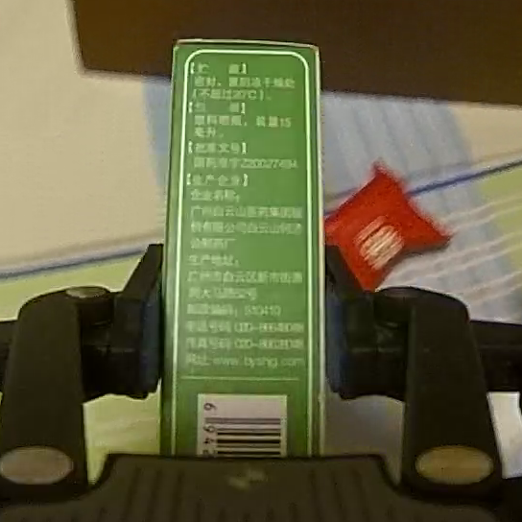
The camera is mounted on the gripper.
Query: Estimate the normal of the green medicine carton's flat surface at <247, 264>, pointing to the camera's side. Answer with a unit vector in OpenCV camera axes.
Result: x=0.06, y=-0.14, z=-0.99
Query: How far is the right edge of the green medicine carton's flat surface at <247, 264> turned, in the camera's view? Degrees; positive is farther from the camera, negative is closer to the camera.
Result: 3
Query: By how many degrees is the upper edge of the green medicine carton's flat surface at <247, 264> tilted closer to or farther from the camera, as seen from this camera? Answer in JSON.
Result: {"direction": "farther", "degrees": 8}
